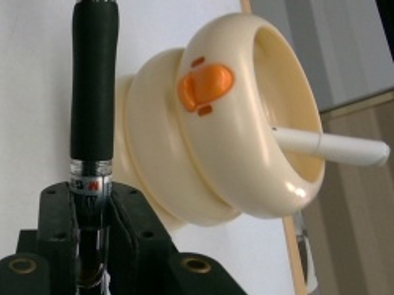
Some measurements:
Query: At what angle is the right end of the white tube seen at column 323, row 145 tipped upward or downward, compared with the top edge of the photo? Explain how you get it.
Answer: Ends: right column 387, row 157; left column 269, row 135
Result: down by 10°
